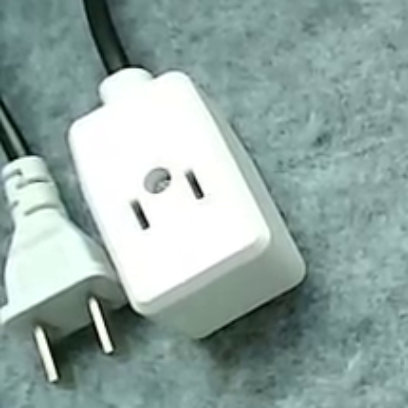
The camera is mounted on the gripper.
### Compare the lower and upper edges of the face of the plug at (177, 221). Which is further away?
upper

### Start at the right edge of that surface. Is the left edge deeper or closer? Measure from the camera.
deeper

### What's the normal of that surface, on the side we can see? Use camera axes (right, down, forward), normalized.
(-0.46, -0.44, -0.77)

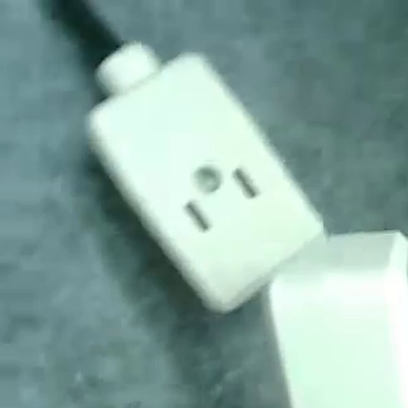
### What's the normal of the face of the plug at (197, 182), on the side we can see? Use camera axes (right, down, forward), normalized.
(-0.10, -0.10, -0.99)

